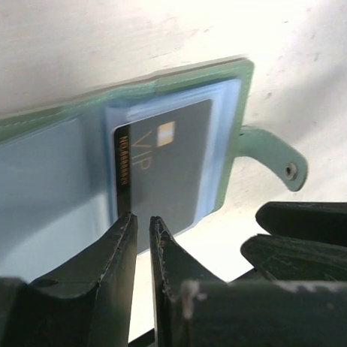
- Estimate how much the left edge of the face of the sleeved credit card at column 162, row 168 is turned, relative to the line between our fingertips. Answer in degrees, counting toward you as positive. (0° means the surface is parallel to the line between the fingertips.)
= 36
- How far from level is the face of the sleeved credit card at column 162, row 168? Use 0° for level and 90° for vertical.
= 4°
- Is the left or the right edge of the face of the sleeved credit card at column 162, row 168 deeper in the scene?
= right
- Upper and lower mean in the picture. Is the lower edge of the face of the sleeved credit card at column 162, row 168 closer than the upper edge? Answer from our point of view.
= no
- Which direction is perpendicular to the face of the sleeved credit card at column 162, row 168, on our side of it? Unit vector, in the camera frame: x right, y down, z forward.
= (0.61, 0.51, -0.60)
